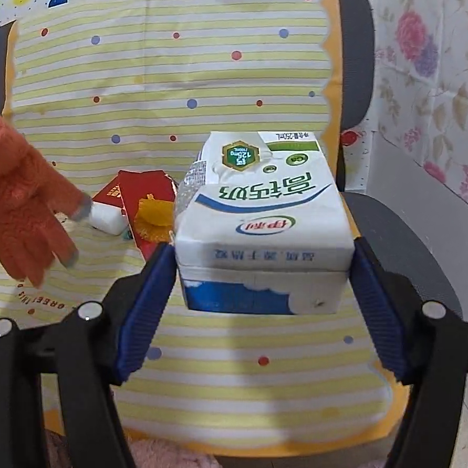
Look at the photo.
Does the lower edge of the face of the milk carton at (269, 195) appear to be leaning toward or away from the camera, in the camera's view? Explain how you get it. Normal (right, down, forward): (-0.09, -0.76, -0.64)
Result: toward
